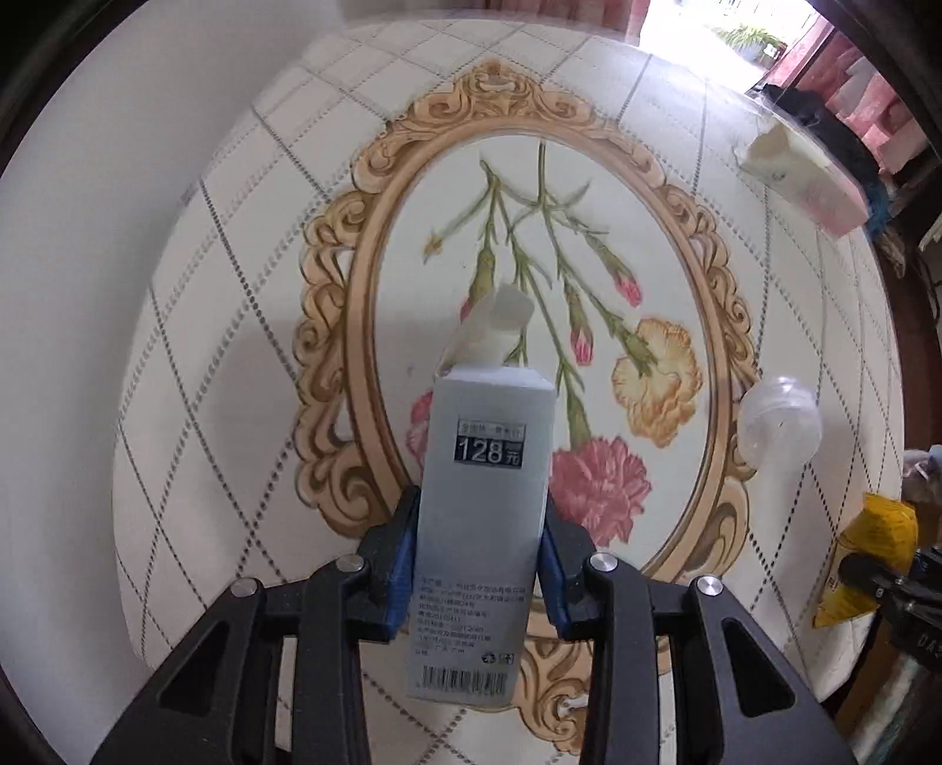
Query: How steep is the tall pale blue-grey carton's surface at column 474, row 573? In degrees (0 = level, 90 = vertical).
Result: 3 degrees
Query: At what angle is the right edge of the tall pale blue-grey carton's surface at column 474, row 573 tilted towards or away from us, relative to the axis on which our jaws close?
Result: Towards us by 3 degrees
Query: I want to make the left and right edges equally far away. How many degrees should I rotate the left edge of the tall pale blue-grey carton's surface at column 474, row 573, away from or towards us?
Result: Turn it towards us by 2 degrees
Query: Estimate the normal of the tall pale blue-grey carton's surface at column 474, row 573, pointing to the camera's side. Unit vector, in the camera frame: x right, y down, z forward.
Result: [-0.05, -0.24, -0.97]
